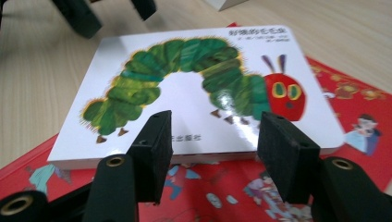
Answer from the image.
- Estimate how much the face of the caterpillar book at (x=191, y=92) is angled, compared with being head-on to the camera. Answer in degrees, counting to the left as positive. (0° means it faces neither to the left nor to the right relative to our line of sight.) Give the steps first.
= Normal (right, down, forward): (-0.08, -0.58, -0.81)
Result: 7
